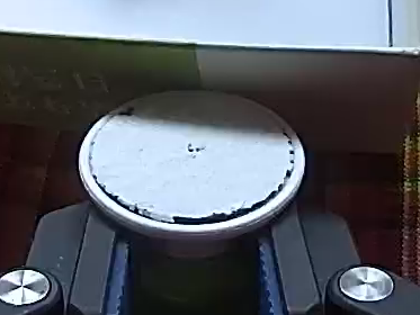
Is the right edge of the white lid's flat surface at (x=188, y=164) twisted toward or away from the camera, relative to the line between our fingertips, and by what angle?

3 deg toward.

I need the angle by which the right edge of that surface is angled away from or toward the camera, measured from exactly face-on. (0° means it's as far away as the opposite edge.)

3 deg toward.

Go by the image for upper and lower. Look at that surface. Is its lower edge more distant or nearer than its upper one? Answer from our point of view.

Nearer.

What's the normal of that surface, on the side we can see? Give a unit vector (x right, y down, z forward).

(-0.02, -0.73, -0.68)

